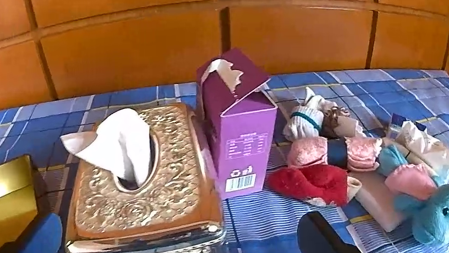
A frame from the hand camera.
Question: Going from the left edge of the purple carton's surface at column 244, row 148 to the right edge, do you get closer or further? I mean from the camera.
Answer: Further.

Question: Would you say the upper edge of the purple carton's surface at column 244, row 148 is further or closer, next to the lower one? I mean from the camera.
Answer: Closer.

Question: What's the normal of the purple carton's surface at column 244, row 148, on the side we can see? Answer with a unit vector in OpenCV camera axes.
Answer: x=0.33, y=0.54, z=-0.77

